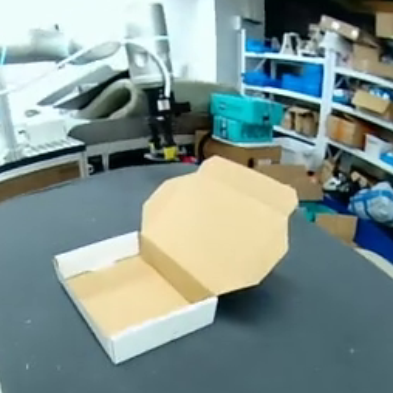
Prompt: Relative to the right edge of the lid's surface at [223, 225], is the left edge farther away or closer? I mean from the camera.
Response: farther away

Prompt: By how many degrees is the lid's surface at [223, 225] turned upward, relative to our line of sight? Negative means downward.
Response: 37

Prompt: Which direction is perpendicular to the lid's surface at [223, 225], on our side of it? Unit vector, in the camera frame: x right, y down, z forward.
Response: (-0.44, -0.61, -0.66)

